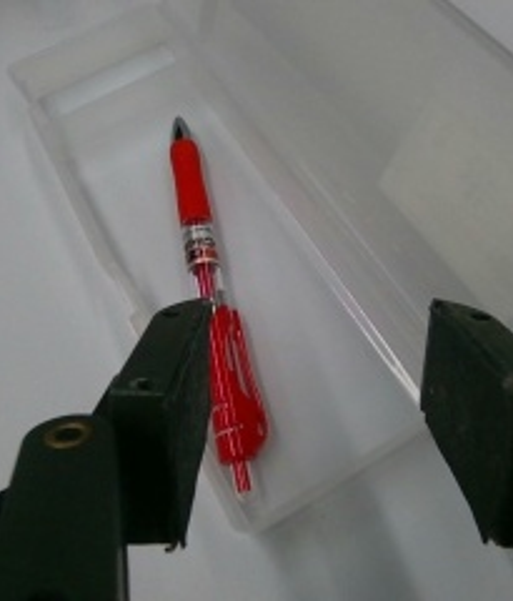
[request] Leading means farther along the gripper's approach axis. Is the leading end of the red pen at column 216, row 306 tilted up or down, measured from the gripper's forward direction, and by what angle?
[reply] up by 45 degrees
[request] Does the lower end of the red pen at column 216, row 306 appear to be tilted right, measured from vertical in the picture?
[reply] yes
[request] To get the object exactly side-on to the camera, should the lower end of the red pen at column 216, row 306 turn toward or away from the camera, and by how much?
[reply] turn it away from the camera by 30 degrees
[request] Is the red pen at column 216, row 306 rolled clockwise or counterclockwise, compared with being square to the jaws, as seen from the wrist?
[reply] counterclockwise
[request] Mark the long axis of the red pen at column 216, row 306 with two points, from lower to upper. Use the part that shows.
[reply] column 256, row 493 and column 175, row 119
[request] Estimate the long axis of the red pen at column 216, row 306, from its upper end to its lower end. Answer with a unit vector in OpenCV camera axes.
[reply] x=0.22, y=0.87, z=-0.44
